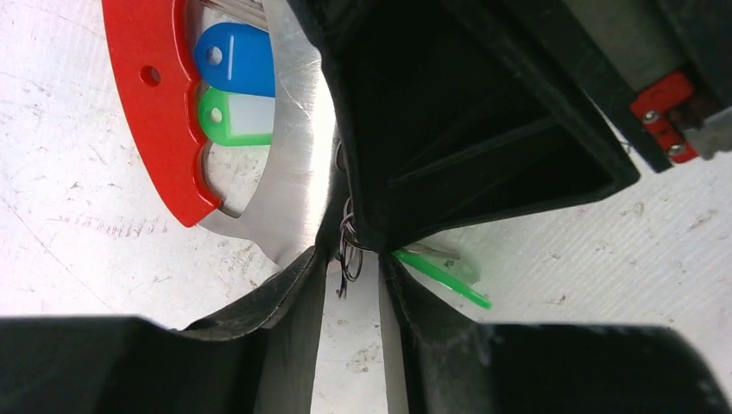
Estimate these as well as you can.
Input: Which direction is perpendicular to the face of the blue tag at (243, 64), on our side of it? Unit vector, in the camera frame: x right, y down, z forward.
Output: x=-0.02, y=0.32, z=-0.95
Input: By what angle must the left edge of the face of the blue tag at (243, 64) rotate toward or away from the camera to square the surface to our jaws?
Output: turn it 1° toward the camera
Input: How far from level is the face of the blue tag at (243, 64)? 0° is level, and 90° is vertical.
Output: 6°
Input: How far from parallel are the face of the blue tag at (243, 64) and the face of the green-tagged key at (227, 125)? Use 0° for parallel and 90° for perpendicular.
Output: 3°
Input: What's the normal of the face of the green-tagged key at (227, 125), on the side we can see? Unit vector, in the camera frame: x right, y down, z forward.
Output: x=-0.03, y=0.37, z=-0.93
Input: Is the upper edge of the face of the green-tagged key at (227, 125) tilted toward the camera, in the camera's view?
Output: yes
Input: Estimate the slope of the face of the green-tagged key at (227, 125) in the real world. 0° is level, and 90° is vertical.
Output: 4°
